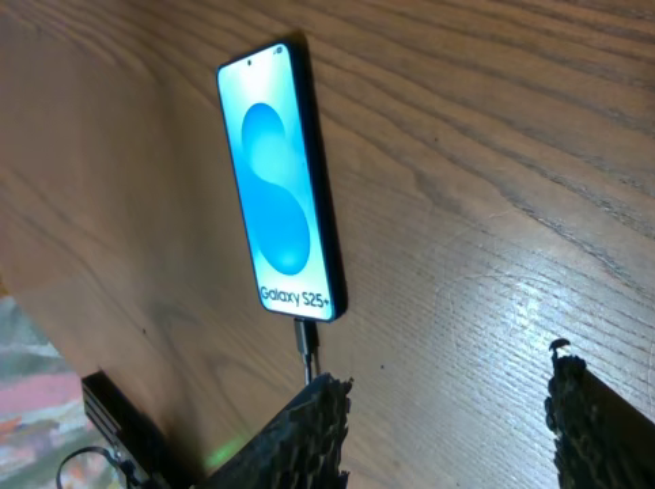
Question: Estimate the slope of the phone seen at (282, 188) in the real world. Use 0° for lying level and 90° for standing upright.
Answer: 0°

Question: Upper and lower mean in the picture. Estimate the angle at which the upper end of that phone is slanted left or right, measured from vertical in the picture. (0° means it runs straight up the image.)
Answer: left by 9°

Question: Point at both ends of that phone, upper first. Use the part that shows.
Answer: (257, 35) and (305, 326)

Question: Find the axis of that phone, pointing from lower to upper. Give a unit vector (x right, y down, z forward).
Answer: x=-0.15, y=-0.97, z=-0.17

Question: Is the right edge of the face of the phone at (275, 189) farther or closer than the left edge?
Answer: closer

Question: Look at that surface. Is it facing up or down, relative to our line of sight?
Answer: down

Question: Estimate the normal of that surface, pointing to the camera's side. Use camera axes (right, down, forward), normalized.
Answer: x=-0.73, y=0.22, z=-0.64

